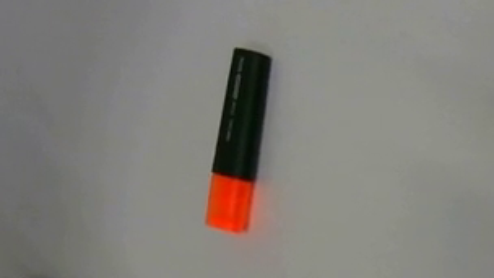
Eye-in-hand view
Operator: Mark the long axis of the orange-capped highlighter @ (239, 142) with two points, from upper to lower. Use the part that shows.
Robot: (253, 51) and (225, 230)
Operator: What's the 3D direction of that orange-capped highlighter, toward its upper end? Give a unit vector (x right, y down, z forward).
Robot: x=0.19, y=-0.98, z=-0.06
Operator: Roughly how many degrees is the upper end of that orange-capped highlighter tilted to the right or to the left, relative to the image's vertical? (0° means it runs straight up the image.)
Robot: to the right by 9°
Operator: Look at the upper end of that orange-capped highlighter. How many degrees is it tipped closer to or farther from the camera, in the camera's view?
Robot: closer to the camera by 4°
